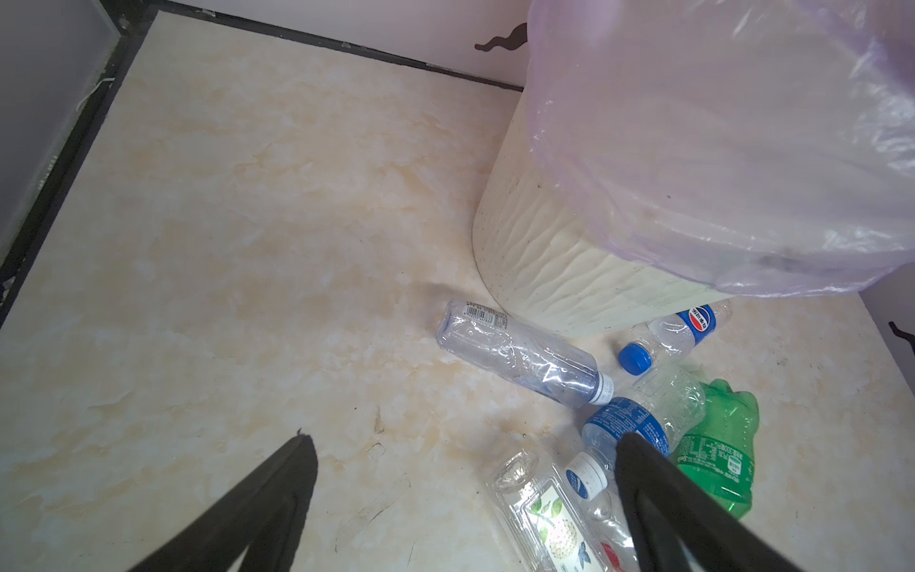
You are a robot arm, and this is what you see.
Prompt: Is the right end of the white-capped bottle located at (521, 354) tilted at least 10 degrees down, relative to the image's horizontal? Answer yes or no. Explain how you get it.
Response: Ends: right (612, 395); left (441, 319)
Result: Yes

